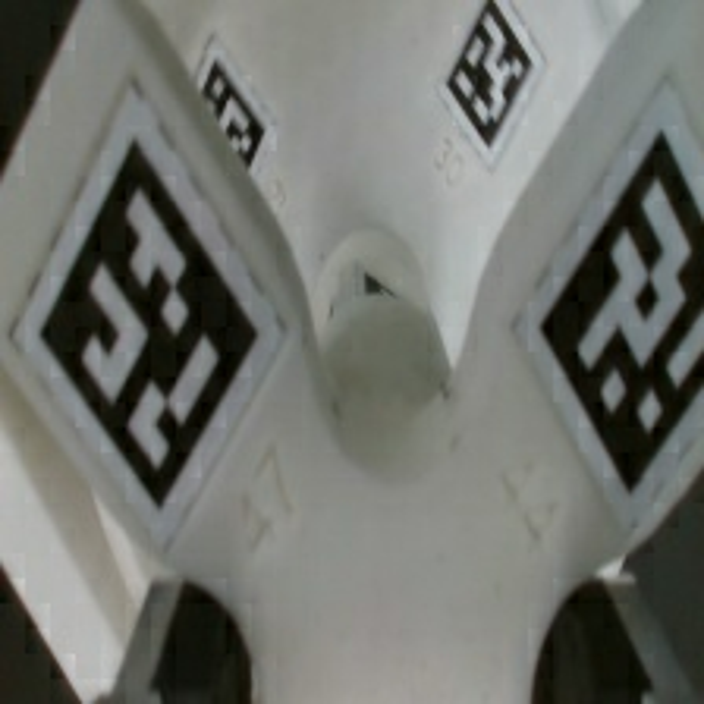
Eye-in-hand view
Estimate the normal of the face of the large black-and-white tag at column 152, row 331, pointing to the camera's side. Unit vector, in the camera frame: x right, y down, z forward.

[0.03, 0.38, -0.92]

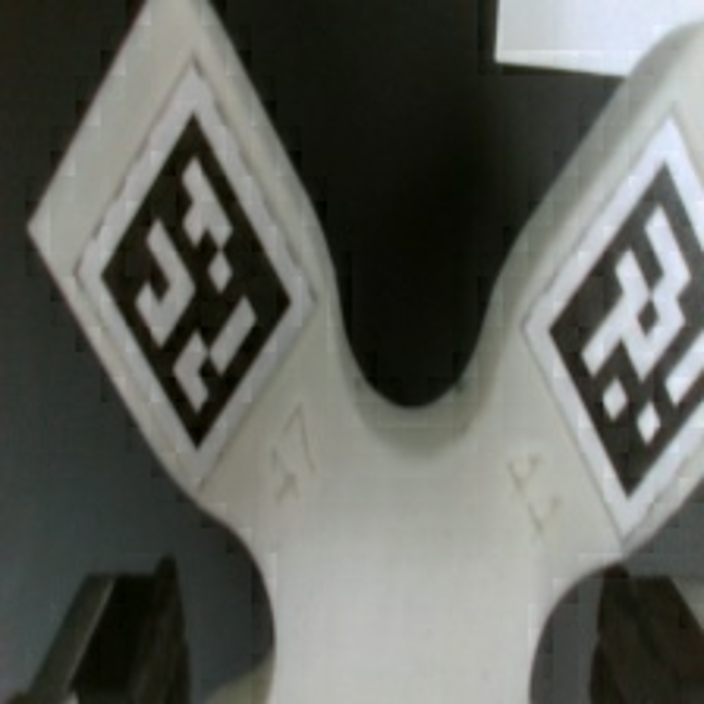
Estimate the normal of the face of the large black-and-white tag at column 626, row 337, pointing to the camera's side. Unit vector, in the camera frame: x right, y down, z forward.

[-0.03, 0.21, -0.98]

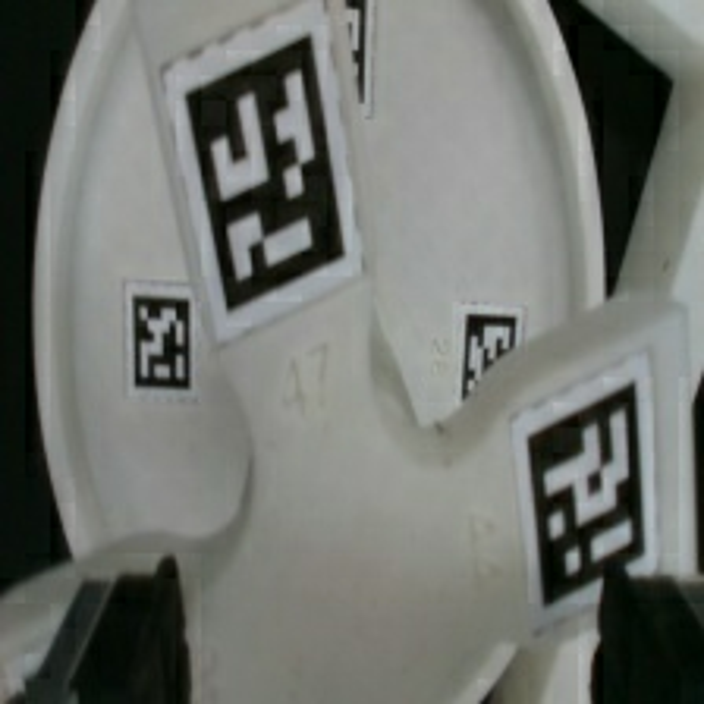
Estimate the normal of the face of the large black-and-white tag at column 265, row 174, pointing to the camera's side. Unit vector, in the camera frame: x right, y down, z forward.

[0.06, 0.26, -0.96]

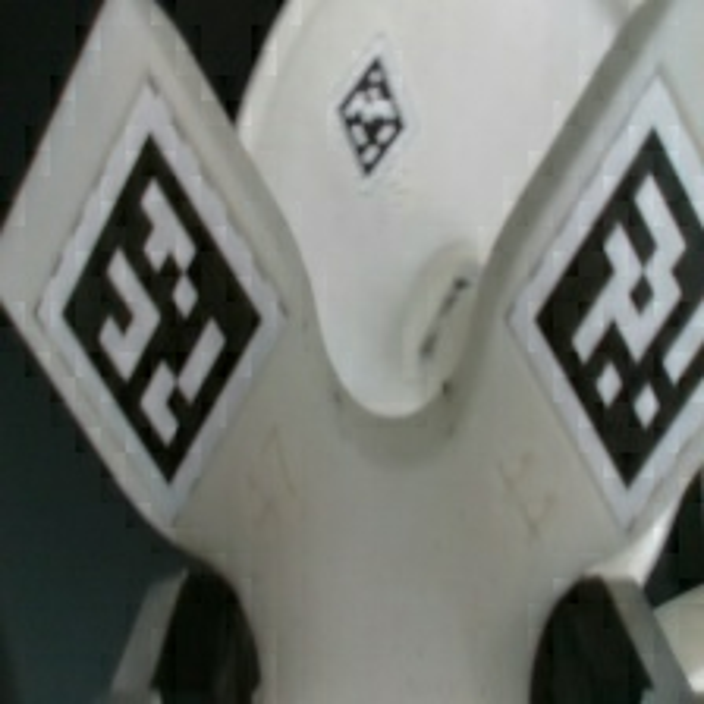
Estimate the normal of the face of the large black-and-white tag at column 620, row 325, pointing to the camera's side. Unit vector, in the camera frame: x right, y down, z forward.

[-0.06, 0.31, -0.95]

